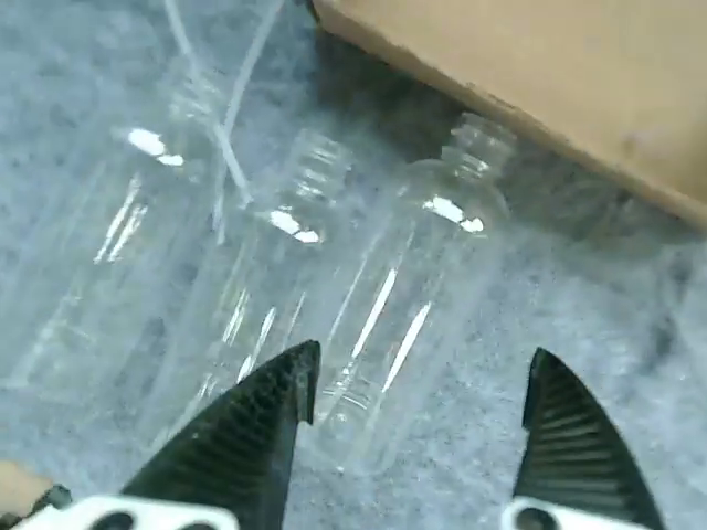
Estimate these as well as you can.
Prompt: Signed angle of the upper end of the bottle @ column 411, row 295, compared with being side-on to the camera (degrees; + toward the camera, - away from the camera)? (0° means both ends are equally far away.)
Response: 16

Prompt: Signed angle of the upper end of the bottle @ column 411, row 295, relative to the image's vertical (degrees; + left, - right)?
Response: -24

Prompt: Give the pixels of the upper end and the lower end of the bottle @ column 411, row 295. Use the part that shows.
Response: column 490, row 121 and column 332, row 472

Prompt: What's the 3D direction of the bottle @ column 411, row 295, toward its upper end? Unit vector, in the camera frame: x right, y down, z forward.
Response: [0.37, -0.90, -0.22]

